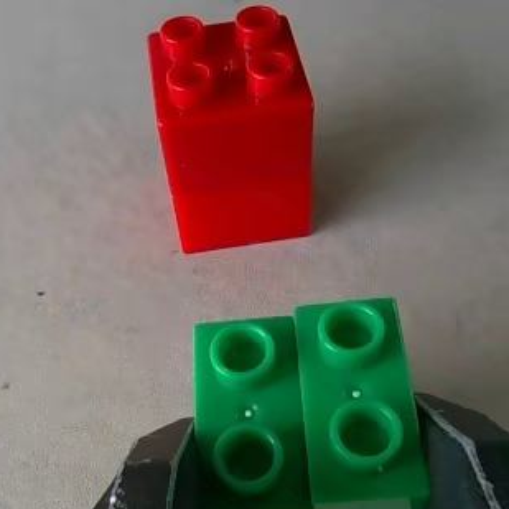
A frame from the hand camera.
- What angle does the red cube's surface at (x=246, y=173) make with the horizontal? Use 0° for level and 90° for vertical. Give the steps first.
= Normal (right, down, forward): x=0.10, y=0.74, z=-0.67
Up: x=-0.07, y=-0.65, z=-0.75
Result: 89°
